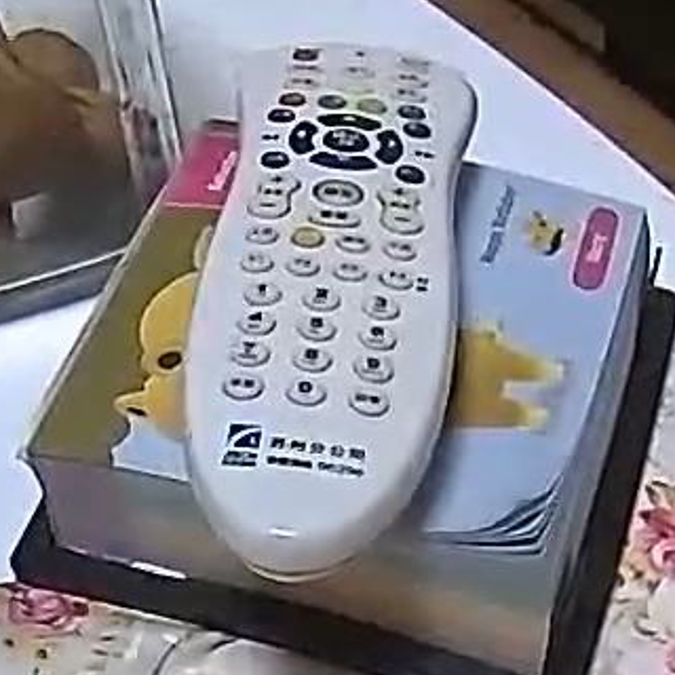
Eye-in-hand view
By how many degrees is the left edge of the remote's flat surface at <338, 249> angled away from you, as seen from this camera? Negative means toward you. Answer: 0
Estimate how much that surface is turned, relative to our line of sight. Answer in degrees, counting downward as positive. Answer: -53
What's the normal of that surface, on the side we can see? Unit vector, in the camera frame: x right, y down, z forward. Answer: (0.00, -0.77, -0.64)
